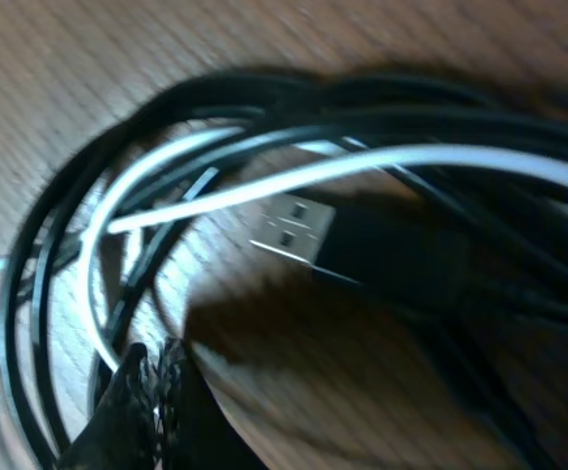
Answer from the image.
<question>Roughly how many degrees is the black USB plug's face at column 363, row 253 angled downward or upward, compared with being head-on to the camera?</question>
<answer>Up by 5°</answer>
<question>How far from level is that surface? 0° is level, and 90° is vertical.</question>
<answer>23°</answer>
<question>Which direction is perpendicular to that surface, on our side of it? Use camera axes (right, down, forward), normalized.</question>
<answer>(-0.22, -0.12, -0.97)</answer>
